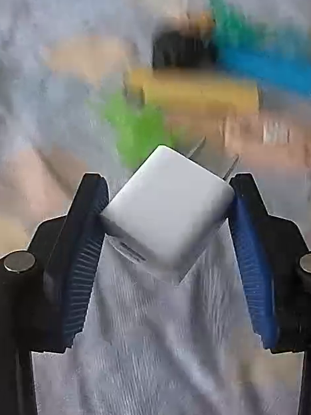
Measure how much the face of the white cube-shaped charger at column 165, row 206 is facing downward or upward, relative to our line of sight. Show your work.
Normal (right, down, forward): x=-0.01, y=-0.38, z=-0.92
Result: 23° up
